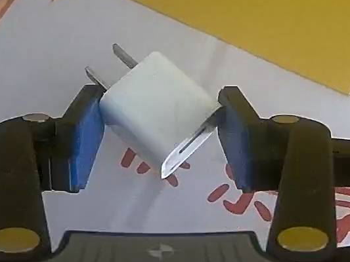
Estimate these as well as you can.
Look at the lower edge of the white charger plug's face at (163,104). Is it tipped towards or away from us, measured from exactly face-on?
towards

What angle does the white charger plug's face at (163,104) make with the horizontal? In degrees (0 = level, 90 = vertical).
2 degrees

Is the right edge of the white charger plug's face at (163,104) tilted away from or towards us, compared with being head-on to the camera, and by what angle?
1 degree towards

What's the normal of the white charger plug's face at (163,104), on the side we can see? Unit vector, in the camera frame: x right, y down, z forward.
x=0.00, y=-0.30, z=-0.95

